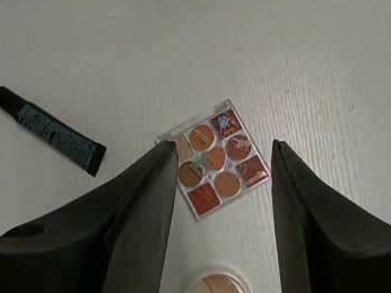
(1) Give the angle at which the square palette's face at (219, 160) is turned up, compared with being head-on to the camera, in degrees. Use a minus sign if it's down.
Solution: 8
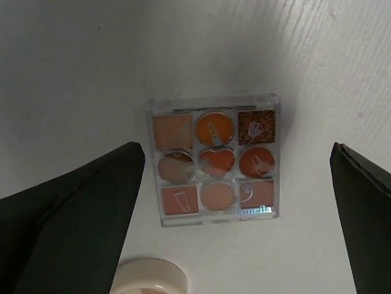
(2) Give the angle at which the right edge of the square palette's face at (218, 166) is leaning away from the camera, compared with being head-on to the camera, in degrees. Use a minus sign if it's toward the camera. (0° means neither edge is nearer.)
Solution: -1
